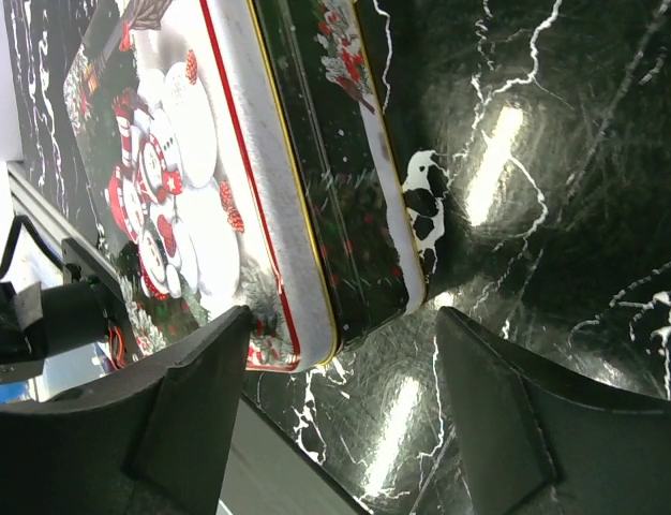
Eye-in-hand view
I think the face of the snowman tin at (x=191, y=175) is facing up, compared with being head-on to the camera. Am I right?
No
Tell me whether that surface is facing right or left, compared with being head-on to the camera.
Left
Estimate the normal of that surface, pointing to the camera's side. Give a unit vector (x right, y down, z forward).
[-0.70, 0.22, -0.68]
